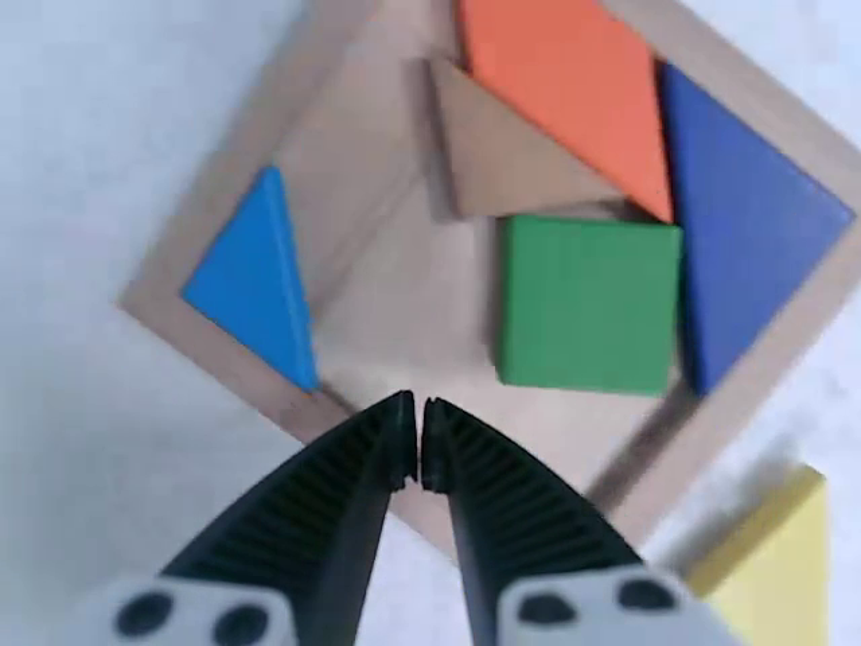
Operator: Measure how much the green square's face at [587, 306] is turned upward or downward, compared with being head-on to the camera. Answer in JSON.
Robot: {"direction": "down", "degrees": 6}
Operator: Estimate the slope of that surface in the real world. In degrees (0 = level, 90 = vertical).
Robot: 2°
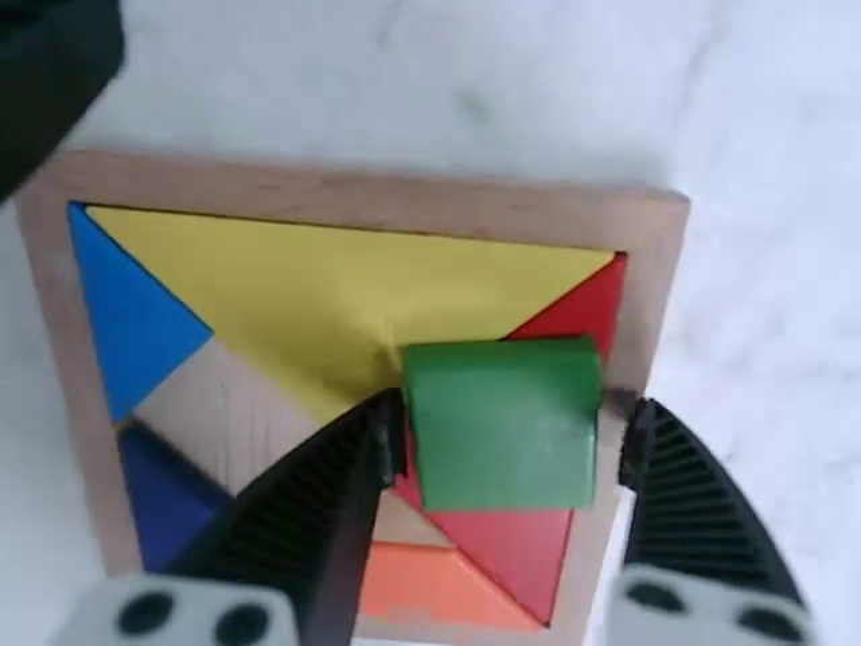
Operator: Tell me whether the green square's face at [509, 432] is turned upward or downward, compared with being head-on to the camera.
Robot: down
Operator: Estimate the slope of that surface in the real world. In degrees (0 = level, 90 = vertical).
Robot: 2°
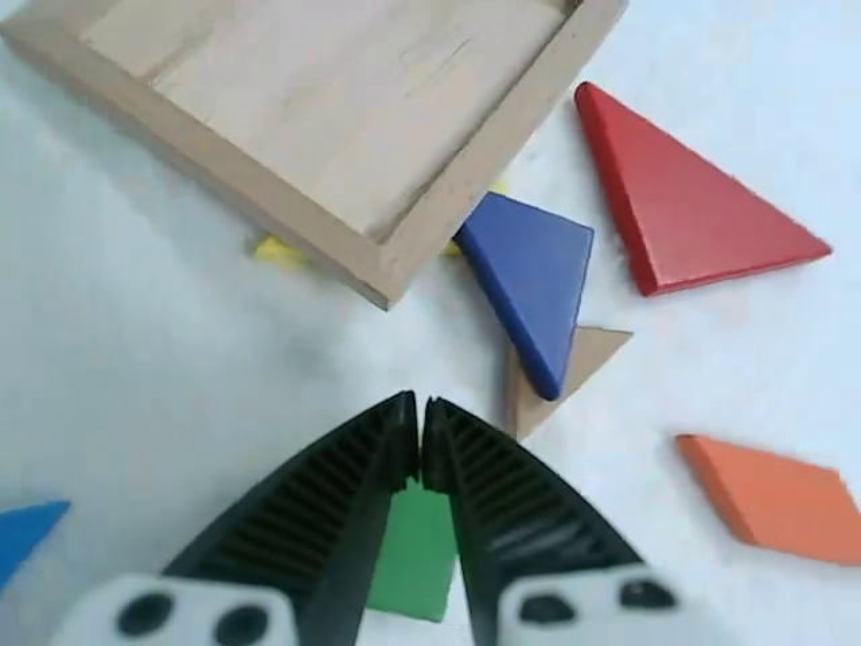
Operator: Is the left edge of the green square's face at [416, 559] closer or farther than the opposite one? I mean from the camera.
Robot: closer
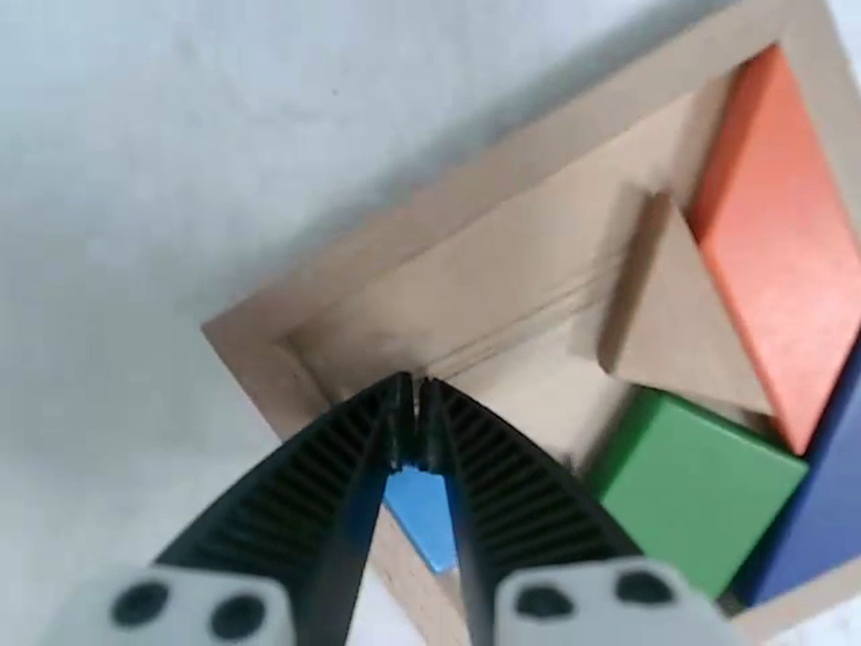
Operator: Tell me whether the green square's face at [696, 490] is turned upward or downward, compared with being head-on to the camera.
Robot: down
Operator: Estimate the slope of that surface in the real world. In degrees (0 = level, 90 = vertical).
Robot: 2°
